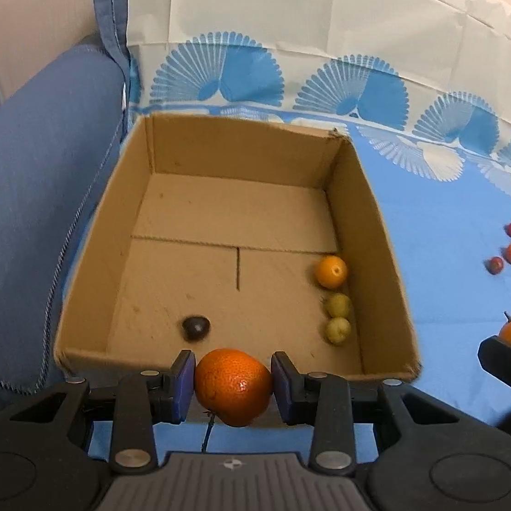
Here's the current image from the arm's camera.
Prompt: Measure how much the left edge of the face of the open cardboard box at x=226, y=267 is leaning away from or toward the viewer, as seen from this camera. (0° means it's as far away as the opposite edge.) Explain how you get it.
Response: Normal (right, down, forward): (0.14, -0.62, -0.77)
Result: 5° toward.

